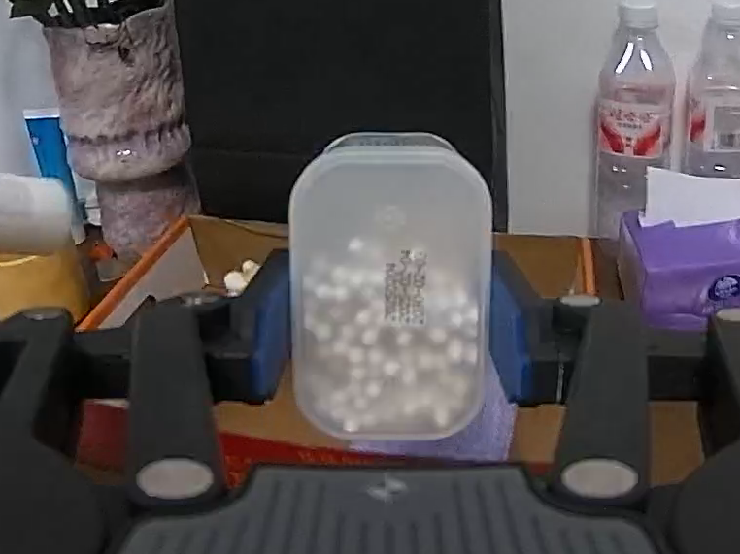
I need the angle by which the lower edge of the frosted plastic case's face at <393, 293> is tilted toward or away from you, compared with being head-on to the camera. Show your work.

Normal (right, down, forward): x=0.01, y=0.18, z=-0.98
Result: 11° away from me

